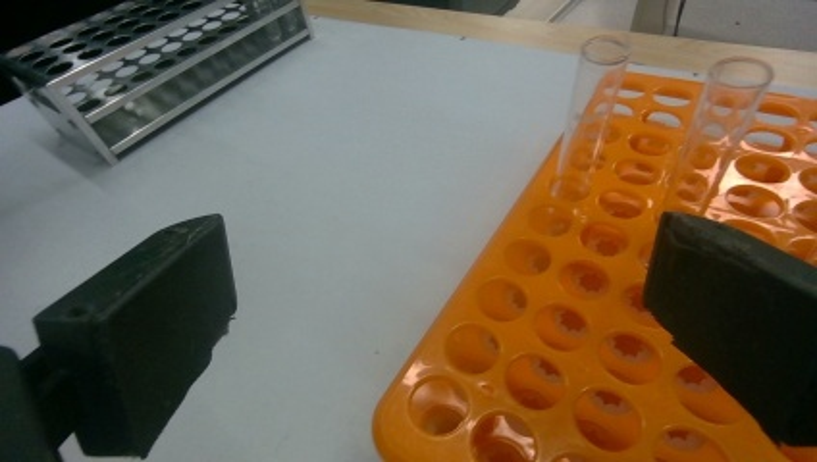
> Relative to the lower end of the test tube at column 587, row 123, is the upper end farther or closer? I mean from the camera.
closer
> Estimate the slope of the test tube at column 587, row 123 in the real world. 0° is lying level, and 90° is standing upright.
82°
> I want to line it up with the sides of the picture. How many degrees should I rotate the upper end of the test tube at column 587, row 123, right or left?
turn it 14° left
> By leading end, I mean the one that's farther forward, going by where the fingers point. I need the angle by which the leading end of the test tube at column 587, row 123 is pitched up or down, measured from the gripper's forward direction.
51° down
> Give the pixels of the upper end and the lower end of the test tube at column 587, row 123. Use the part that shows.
column 610, row 36 and column 567, row 201
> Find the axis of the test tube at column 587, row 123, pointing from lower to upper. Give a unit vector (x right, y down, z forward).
(-0.16, -0.54, -0.82)
